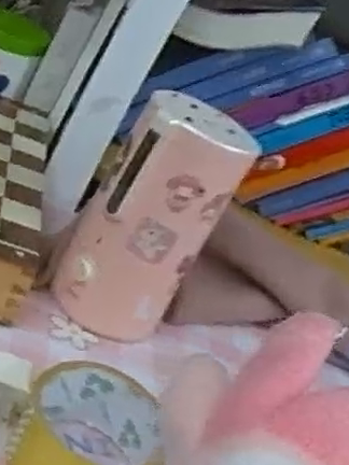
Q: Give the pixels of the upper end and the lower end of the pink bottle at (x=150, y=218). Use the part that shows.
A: (x=214, y=108) and (x=90, y=330)
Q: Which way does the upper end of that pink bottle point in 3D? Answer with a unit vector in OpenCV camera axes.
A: [0.45, -0.80, -0.39]
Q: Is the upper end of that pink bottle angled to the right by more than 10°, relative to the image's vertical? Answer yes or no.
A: yes
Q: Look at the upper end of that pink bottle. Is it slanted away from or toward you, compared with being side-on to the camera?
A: toward me
